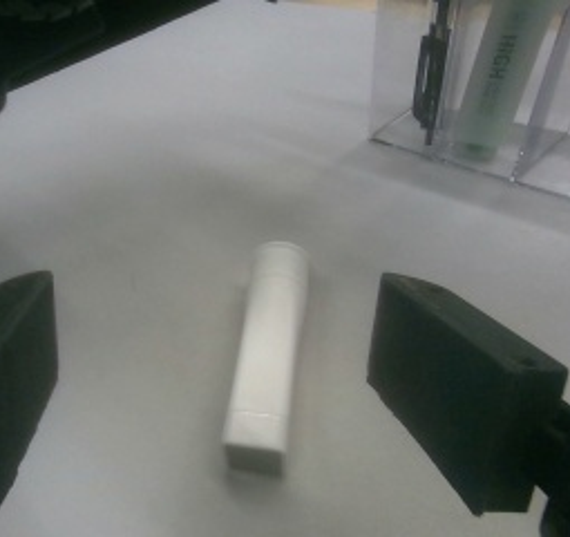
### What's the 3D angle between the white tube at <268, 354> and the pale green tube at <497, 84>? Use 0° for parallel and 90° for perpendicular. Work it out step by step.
Ends: lower <251, 472>; upper <283, 243>
Axis, upper to lower (right, down, forward): x=-0.09, y=0.69, z=-0.72
Other ends: upper <528, 0>; lower <471, 158>
Other axis, lower to upper: x=0.02, y=-0.68, z=-0.73
Result: 87°.

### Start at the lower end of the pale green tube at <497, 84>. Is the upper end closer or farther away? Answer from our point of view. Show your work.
Ends: upper <528, 0>; lower <471, 158>
Axis, lower to upper (right, down, forward): x=0.02, y=-0.68, z=-0.73
Result: Closer.

